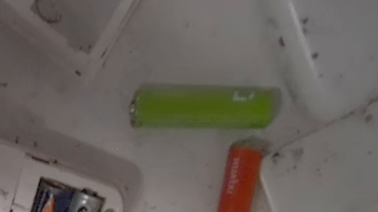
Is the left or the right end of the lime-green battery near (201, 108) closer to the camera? Left
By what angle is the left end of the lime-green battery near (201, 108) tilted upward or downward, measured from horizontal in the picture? 2 degrees up
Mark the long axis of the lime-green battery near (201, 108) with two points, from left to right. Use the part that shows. (129, 106) and (278, 110)
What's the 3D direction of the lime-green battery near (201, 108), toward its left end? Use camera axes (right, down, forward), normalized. (-0.98, -0.09, -0.20)
